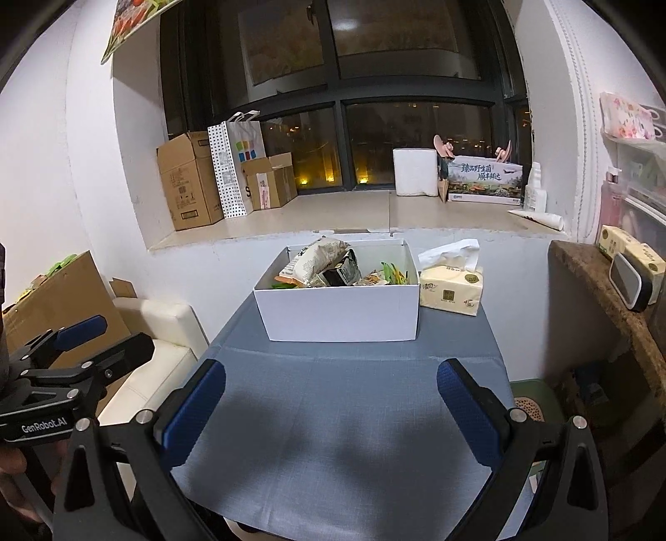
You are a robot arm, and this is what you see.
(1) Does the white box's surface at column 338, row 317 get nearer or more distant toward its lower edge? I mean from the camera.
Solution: more distant
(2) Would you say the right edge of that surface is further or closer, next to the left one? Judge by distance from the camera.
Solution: closer
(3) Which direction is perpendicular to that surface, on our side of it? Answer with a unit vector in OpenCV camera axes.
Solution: [-0.13, 0.47, -0.87]
